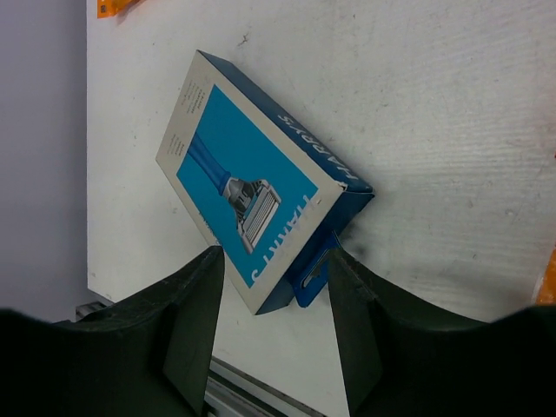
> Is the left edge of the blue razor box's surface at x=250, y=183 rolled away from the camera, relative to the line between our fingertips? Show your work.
Normal (right, down, forward): [-0.69, 0.01, -0.73]
Line between the fingertips: [1.00, 0.00, 0.01]
Result: yes
